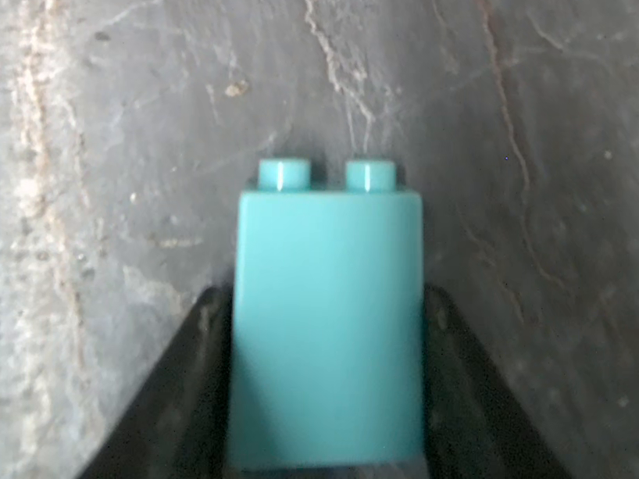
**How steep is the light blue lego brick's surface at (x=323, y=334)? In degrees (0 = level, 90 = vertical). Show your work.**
Normal (right, down, forward): x=0.08, y=0.10, z=-0.99
Up: x=0.11, y=0.19, z=-0.98
Result: 5°

